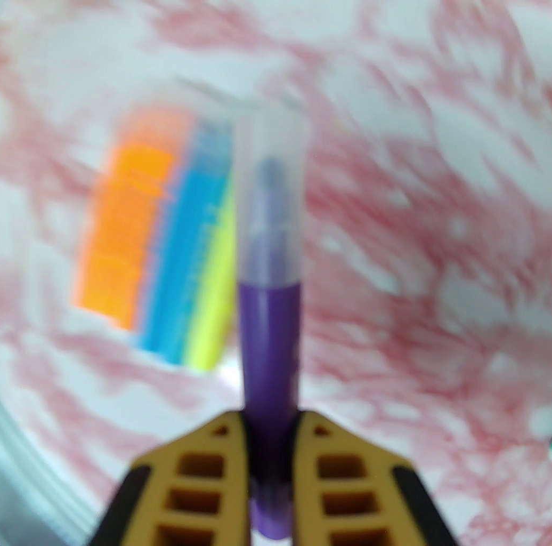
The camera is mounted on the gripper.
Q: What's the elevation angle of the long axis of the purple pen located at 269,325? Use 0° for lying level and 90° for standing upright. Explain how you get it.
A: Ends: upper 270,102; lower 269,539
Axis, lower to upper (right, down, forward): [0.01, -0.98, -0.21]
Up: [-0.25, 0.05, -0.97]
Result: 9°
